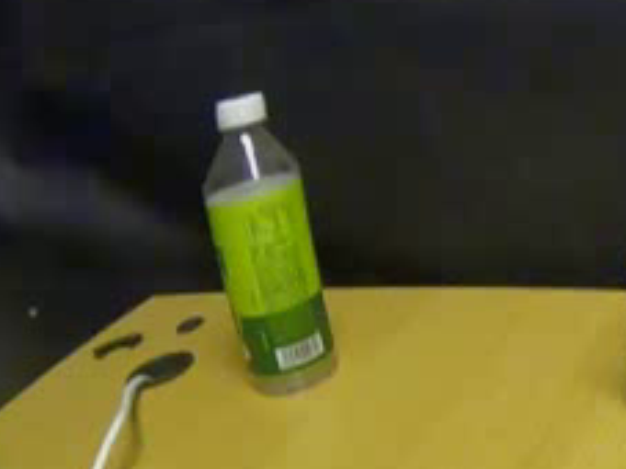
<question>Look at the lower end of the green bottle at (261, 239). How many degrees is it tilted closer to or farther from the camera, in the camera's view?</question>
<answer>farther by 5°</answer>
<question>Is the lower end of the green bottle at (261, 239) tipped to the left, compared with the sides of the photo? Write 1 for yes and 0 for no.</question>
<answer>0</answer>
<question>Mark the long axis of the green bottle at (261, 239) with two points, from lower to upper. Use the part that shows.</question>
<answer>(297, 386) and (239, 93)</answer>
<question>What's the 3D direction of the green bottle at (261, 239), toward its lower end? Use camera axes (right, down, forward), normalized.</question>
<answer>x=0.22, y=0.97, z=0.09</answer>
